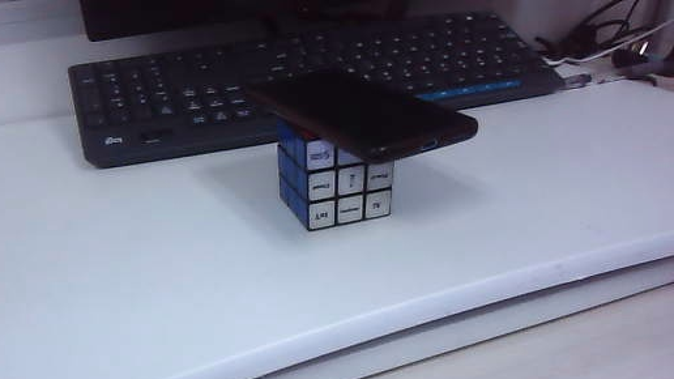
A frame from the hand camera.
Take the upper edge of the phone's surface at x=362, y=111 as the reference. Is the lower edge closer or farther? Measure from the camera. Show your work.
Normal (right, down, forward): [0.01, -0.90, -0.44]
Result: closer
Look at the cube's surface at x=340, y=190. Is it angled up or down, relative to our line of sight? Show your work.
Normal (right, down, forward): [0.37, 0.37, -0.85]
Result: down
